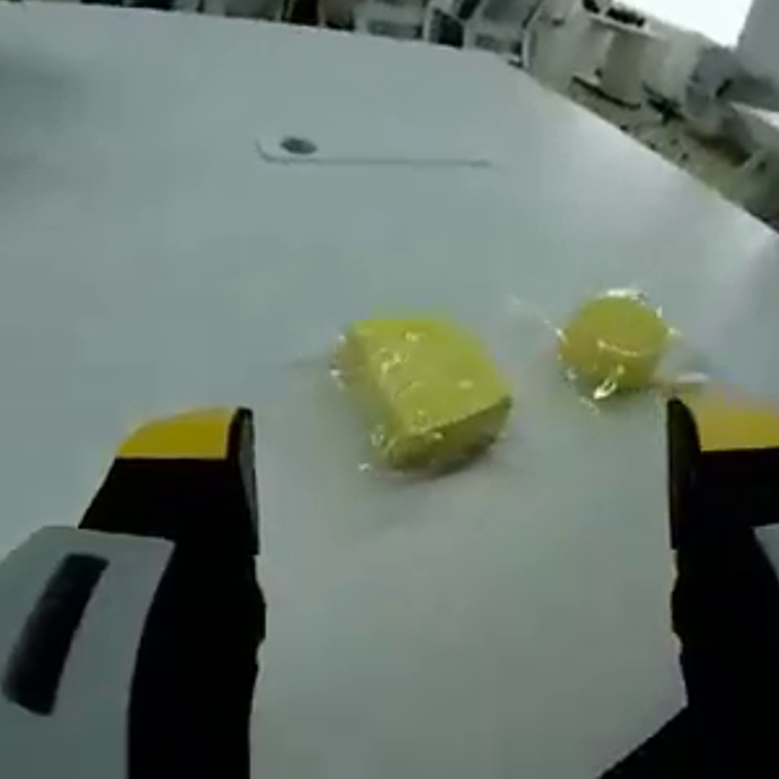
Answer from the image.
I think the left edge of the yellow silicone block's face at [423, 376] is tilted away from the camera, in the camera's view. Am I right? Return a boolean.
False
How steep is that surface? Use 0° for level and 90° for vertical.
1°.
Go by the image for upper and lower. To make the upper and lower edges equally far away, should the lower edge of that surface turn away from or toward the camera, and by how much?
Turn it away from the camera by 43°.
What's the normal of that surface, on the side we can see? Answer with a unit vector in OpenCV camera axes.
x=0.23, y=-0.64, z=-0.73
